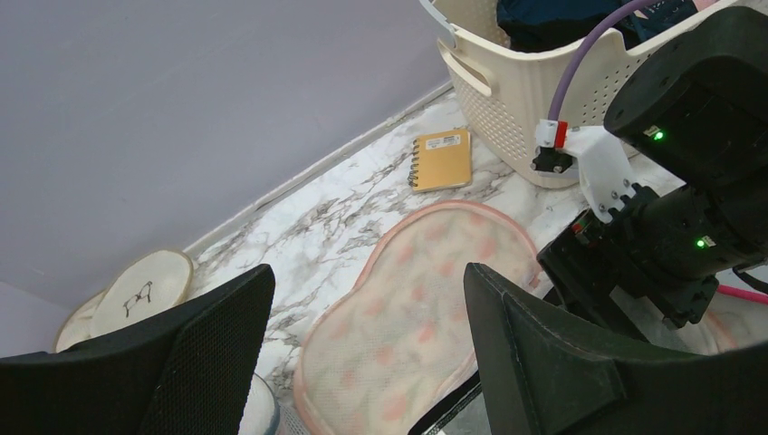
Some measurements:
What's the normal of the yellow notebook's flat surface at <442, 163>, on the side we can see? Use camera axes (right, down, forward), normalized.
x=-0.31, y=-0.57, z=-0.76

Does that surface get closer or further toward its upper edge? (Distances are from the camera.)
Further

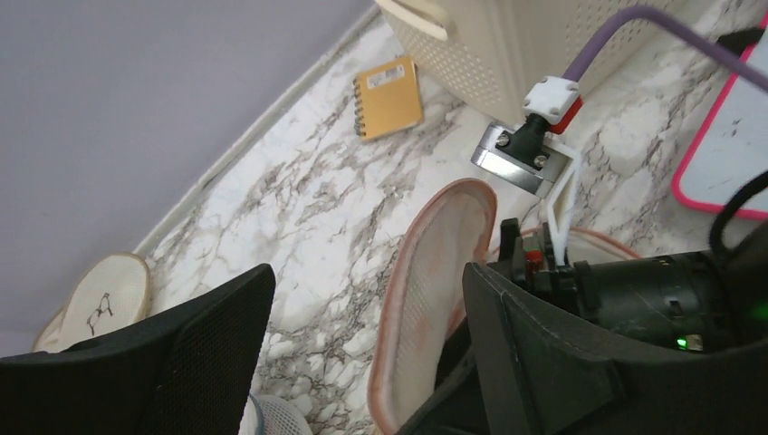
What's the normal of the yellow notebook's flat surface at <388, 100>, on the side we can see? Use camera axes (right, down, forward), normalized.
x=-0.36, y=-0.34, z=-0.87

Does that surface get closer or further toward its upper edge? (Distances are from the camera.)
Further

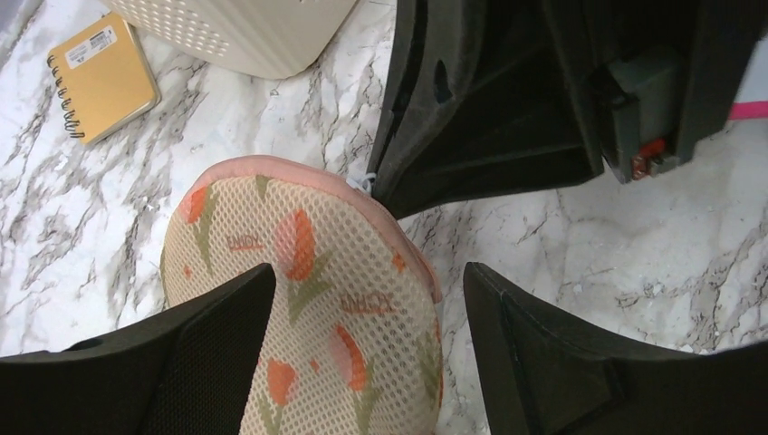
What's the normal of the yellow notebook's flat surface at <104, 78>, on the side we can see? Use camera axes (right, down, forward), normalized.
x=-0.16, y=-0.19, z=-0.97

